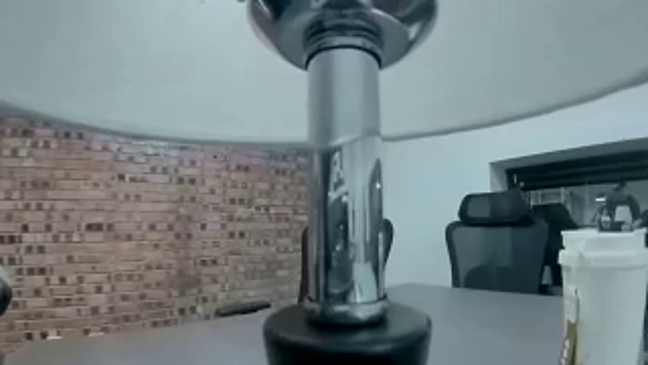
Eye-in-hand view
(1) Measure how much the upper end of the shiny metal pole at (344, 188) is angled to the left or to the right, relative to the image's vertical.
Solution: left by 1°
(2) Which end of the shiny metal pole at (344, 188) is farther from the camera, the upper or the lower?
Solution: upper
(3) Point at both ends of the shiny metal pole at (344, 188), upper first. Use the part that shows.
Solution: (341, 47) and (348, 323)
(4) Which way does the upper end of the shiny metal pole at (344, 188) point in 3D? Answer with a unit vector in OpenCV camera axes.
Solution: x=-0.02, y=-0.99, z=0.14
